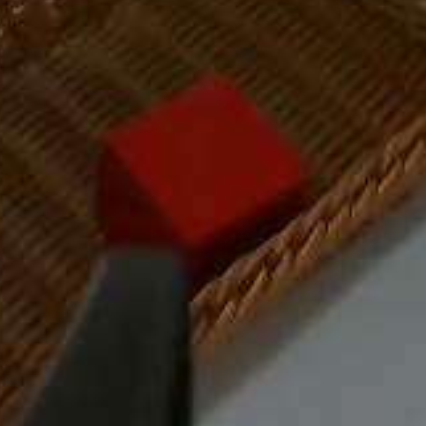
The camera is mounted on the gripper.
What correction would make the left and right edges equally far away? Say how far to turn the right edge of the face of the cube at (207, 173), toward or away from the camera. turn it toward the camera by 6 degrees
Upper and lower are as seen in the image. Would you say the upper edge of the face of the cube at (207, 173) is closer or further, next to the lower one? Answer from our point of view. further
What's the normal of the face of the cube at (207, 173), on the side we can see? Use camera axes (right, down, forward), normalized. (0.08, -0.59, -0.80)
